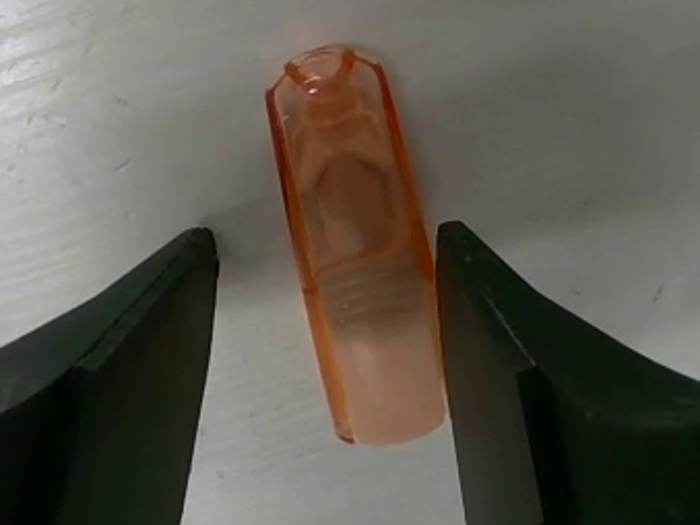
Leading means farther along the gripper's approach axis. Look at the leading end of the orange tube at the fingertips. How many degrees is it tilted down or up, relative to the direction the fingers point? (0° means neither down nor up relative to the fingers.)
up by 62 degrees
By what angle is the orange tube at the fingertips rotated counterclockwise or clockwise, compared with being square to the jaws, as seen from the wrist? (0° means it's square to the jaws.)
counterclockwise by 11 degrees
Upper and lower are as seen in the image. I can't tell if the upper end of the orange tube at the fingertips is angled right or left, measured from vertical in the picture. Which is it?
left
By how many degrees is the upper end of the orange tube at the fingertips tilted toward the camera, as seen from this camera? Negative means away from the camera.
30
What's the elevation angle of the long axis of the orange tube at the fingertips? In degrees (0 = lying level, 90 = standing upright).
7 degrees
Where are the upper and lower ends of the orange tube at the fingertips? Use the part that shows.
(318, 48) and (400, 441)
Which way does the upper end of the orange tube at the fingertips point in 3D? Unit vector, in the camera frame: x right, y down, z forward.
x=-0.18, y=-0.85, z=-0.49
